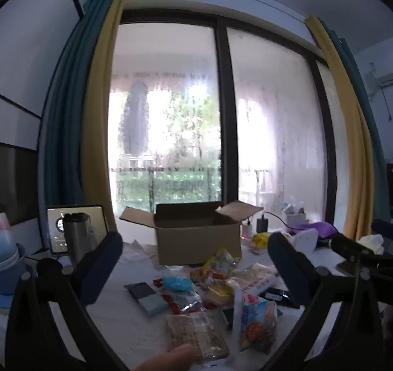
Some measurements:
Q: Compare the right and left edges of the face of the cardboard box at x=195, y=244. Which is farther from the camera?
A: Right
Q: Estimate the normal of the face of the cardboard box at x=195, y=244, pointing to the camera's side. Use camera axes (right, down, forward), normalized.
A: x=0.27, y=-0.26, z=-0.93
